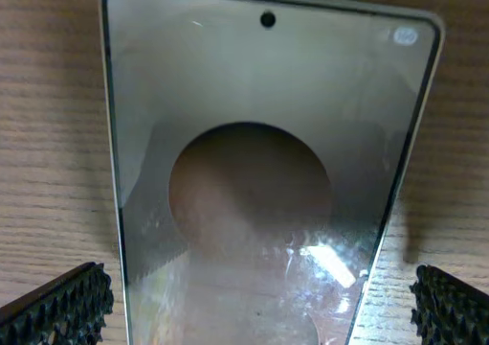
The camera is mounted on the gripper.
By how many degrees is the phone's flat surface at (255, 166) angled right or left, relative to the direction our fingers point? 2° left
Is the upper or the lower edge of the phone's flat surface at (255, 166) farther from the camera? The lower edge
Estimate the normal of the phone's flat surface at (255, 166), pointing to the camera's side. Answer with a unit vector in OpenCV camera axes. (-0.11, 0.39, -0.92)
